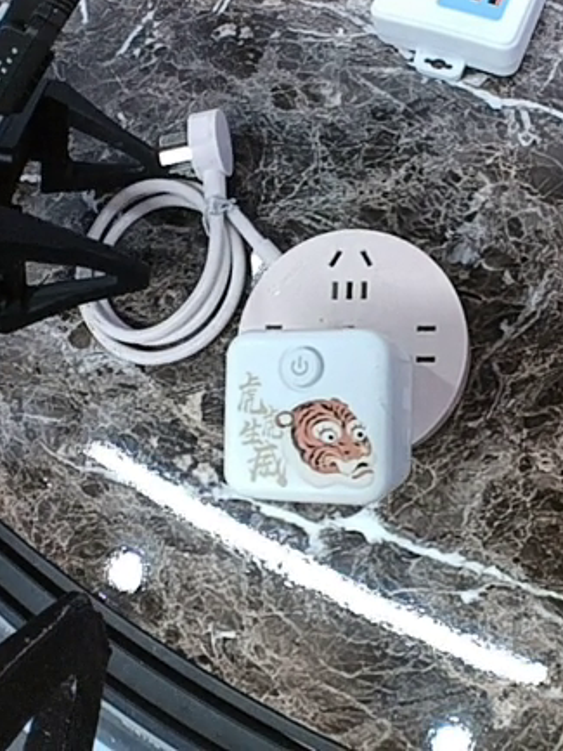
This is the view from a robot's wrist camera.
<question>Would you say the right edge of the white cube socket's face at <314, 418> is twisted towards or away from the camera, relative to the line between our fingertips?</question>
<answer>Towards.</answer>
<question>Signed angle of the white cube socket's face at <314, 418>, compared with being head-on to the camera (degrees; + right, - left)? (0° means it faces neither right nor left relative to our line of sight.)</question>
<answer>-15</answer>
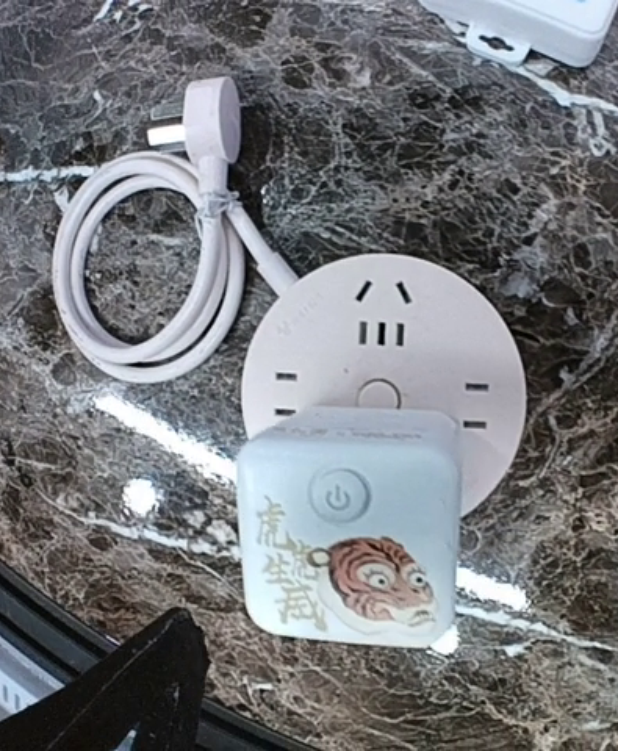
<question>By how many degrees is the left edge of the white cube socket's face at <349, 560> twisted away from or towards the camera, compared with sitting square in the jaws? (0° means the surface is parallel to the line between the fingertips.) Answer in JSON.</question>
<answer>{"direction": "away", "degrees": 2}</answer>
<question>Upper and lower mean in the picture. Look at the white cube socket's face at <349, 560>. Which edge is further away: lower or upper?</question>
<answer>The lower edge.</answer>
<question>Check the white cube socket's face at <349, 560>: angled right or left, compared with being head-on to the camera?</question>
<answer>Left.</answer>
